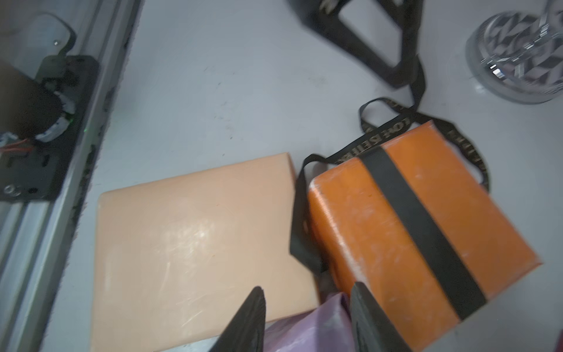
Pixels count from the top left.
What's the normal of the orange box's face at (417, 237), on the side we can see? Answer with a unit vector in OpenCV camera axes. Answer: [-0.04, -0.34, -0.94]
